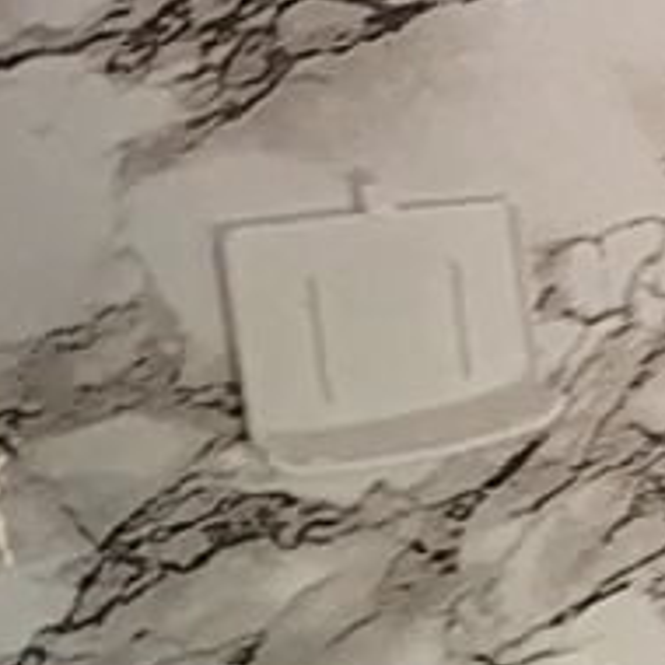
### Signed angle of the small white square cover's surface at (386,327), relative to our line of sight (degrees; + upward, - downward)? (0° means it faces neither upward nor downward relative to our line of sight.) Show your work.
Normal (right, down, forward): [0.43, -0.03, -0.90]
Result: 2

